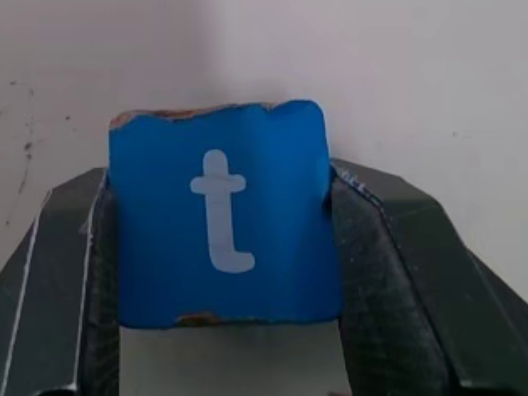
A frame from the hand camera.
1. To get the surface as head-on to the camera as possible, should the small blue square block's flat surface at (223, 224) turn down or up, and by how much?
turn it down by 10°
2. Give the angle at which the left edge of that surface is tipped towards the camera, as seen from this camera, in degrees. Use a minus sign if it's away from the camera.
1
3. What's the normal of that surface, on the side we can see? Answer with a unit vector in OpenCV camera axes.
x=0.07, y=-0.21, z=-0.98
